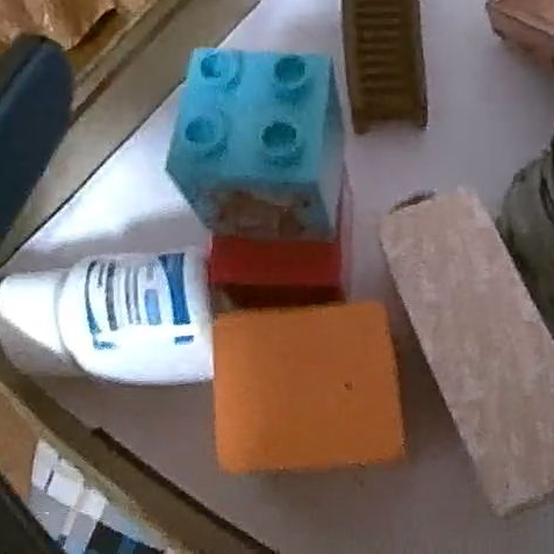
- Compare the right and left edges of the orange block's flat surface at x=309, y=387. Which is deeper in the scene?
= the left edge
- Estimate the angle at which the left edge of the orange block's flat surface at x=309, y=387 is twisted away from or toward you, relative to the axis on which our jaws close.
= 6 deg away from me
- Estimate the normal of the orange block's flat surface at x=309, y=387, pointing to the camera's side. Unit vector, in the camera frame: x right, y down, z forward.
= (-0.19, -0.29, -0.94)
